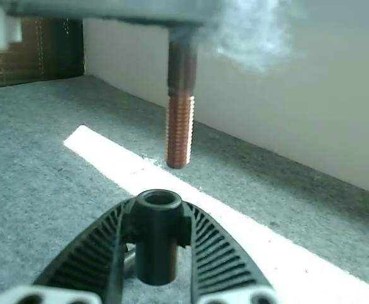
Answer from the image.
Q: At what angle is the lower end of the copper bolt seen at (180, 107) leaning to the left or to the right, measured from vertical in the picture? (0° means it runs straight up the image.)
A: 4 degrees to the left
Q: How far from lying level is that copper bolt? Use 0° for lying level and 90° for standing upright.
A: 80 degrees
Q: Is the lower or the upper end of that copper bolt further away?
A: the lower end
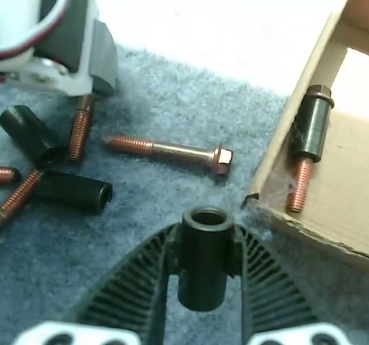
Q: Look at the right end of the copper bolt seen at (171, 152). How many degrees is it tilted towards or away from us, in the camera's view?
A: 15 degrees towards us
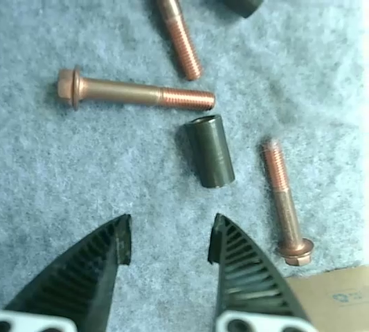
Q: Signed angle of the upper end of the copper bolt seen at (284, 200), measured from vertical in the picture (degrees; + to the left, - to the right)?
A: 12
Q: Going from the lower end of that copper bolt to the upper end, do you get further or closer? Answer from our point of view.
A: closer
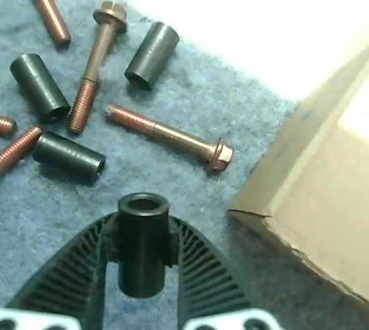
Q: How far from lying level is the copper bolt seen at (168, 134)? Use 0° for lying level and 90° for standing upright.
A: 5 degrees
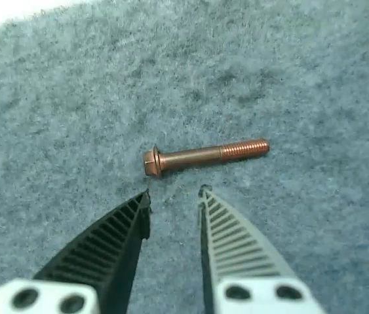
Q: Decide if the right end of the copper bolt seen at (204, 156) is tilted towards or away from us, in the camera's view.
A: away from us
